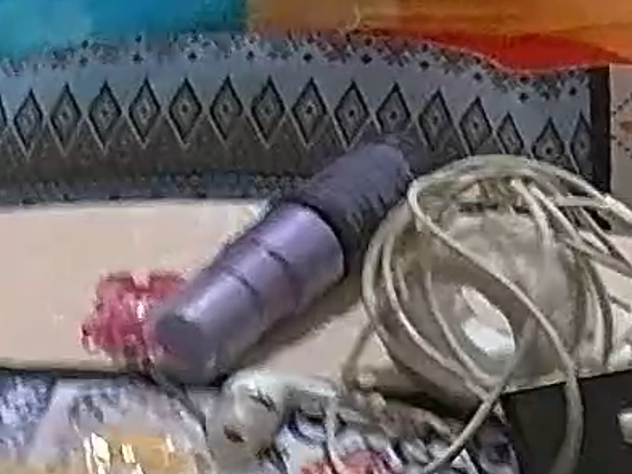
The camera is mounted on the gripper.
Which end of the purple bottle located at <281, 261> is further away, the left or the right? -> Right
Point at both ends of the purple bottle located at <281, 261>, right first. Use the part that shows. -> <408, 150> and <161, 379>
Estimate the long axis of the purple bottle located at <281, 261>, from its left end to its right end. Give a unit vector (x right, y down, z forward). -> (0.59, -0.57, 0.57)
